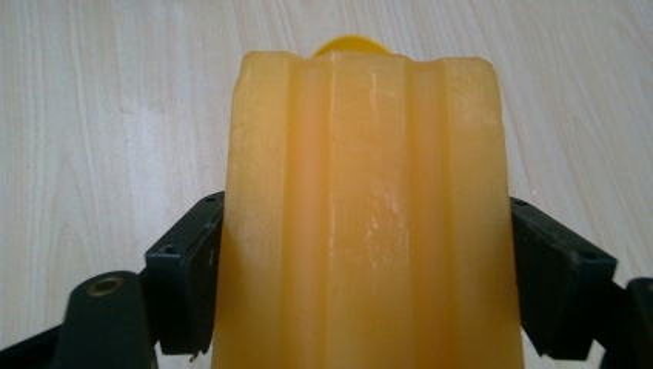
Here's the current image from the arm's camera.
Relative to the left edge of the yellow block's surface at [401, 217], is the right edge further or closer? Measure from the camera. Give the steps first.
Normal (right, down, forward): [0.08, -0.17, -0.98]
Result: Further
